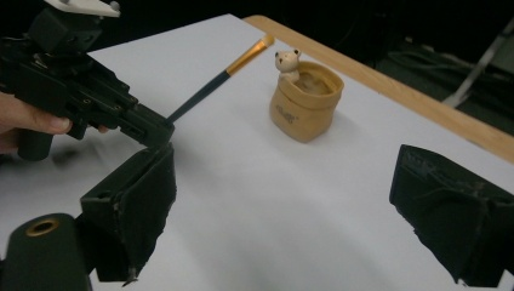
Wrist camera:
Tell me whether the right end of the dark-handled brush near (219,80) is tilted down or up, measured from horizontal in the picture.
Up
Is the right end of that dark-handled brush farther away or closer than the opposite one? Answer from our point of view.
Closer
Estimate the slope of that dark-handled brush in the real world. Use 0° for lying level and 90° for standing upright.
41 degrees
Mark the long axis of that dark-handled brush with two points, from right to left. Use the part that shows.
(272,36) and (167,122)
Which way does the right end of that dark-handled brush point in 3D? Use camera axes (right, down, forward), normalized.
x=0.78, y=-0.51, z=-0.36
